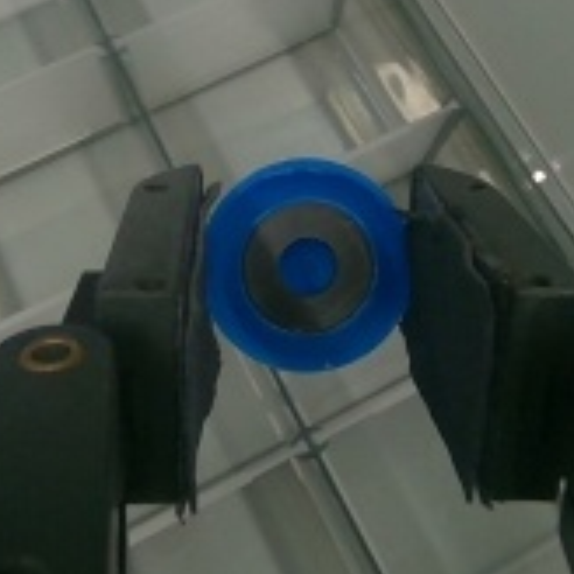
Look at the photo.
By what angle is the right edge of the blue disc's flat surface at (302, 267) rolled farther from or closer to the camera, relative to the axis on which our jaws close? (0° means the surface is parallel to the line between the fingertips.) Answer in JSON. {"direction": "closer", "degrees": 2}
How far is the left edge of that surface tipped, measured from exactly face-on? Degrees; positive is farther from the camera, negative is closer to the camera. -3
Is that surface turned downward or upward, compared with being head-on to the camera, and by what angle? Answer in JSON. {"direction": "down", "degrees": 9}
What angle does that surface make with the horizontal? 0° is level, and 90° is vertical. 21°
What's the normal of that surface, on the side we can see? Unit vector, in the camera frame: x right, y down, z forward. x=0.03, y=0.18, z=-0.98
